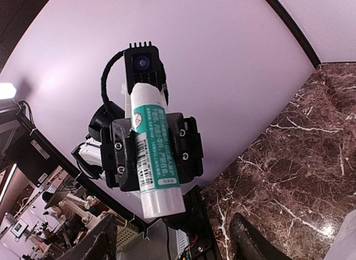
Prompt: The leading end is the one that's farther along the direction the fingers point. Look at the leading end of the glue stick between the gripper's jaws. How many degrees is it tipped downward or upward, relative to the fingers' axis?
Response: Upward by 43°.

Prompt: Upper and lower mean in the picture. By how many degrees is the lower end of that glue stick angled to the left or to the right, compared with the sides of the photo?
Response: To the right by 8°.

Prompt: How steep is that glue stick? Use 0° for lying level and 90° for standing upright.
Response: 41°.

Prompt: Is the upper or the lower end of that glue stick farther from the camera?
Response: The upper end.

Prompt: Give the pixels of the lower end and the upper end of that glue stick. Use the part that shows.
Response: 163,216 and 145,82

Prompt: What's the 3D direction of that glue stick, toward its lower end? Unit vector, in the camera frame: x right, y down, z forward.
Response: x=0.17, y=0.92, z=-0.35

